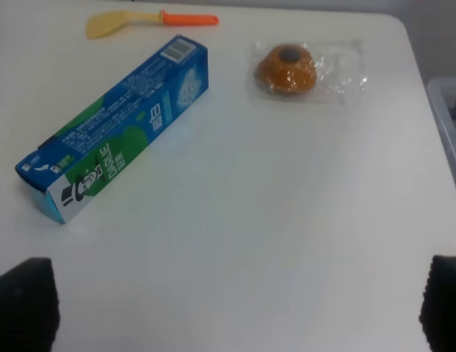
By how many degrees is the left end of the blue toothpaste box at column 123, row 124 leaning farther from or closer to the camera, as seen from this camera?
closer by 28°
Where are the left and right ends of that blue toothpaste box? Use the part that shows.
column 34, row 204 and column 206, row 48
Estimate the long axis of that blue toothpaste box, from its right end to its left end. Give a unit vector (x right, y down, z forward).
x=-0.54, y=0.67, z=-0.51
